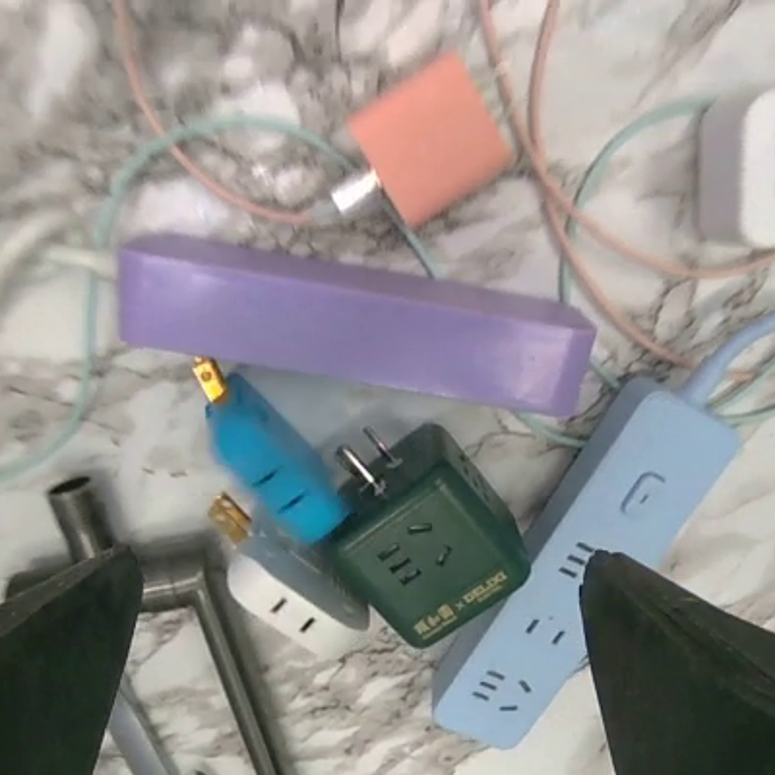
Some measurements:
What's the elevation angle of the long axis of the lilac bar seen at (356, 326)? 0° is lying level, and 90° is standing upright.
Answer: 1 degree
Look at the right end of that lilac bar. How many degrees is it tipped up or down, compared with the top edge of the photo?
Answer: 10 degrees down
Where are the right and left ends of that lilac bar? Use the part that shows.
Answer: (586, 365) and (115, 286)
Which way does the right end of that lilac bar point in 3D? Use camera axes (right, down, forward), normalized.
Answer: [0.99, 0.16, 0.03]
